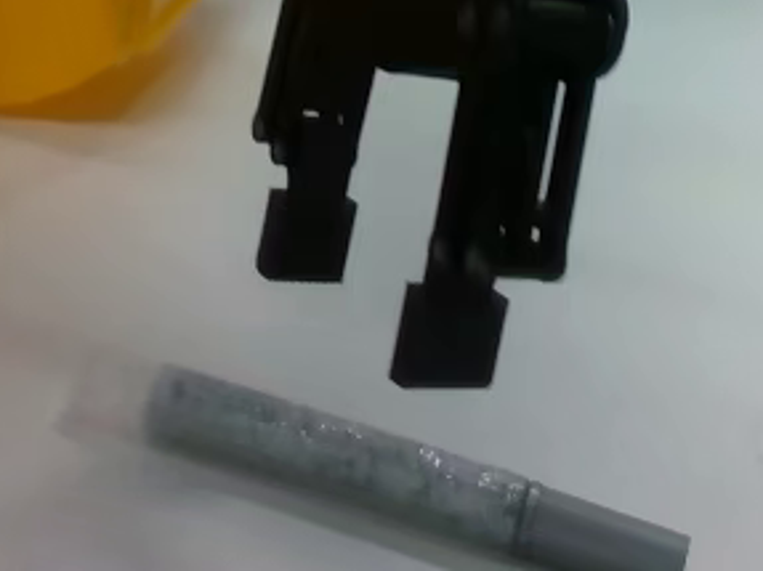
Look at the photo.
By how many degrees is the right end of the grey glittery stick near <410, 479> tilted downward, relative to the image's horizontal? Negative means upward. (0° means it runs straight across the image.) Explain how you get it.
Ends: right <687, 557>; left <145, 406>
Result: 16
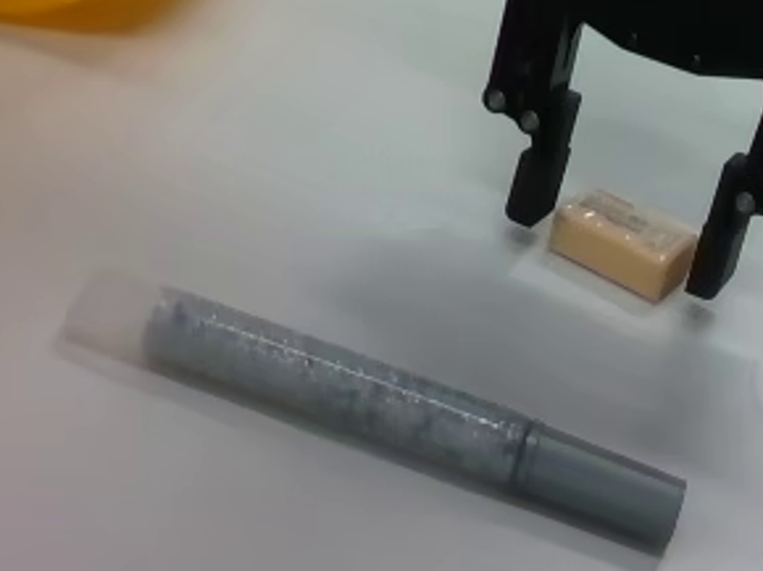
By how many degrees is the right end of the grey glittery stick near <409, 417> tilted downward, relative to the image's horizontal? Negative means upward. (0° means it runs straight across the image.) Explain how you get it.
Ends: right <676, 520>; left <148, 319>
Result: 21
